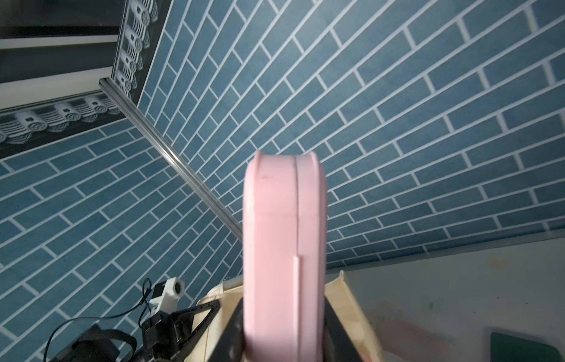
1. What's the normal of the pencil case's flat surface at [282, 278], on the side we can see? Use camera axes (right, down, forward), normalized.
[0.01, 0.06, -1.00]
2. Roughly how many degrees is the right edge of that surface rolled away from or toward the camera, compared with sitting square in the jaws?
toward by 1 deg
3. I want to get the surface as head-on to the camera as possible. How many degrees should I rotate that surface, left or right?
0 deg
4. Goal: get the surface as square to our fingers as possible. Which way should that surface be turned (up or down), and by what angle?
turn it down by 22 deg
